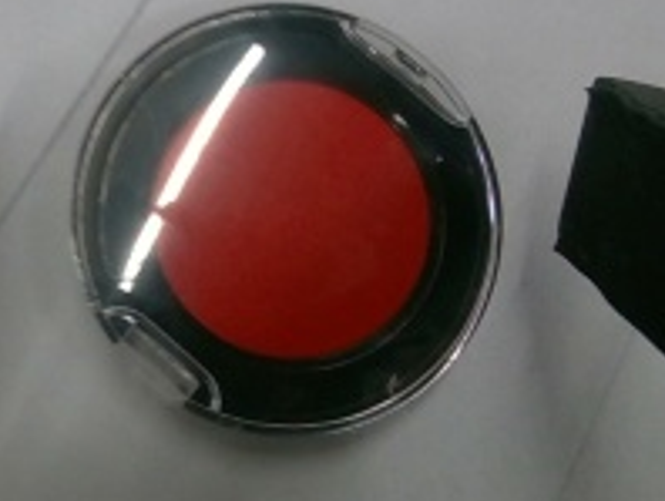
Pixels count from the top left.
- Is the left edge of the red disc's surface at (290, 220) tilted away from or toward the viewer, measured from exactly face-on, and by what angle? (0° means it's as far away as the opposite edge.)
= 10 degrees toward
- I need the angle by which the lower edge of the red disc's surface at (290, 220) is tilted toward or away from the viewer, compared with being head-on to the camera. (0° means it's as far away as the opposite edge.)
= 7 degrees toward
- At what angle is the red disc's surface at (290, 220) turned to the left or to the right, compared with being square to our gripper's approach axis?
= 4 degrees right
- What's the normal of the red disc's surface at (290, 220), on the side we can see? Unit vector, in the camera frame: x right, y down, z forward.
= (0.23, -0.09, -0.97)
